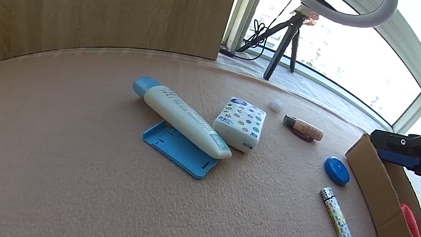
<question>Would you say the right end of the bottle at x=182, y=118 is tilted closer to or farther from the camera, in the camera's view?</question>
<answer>closer</answer>
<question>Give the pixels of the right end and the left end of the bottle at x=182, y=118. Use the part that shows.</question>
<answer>x=227, y=160 and x=136, y=79</answer>
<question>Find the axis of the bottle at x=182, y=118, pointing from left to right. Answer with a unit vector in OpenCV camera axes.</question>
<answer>[0.68, 0.61, -0.41]</answer>
